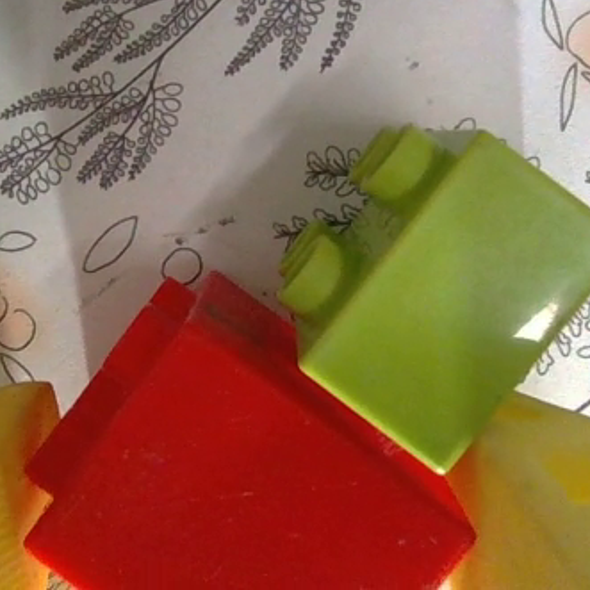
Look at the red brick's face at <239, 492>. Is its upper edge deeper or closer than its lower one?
closer

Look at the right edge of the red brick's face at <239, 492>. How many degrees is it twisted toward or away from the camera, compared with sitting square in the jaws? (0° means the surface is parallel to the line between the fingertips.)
toward the camera by 1°

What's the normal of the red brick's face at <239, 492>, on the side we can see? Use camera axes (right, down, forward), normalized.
[0.06, 0.21, -0.98]

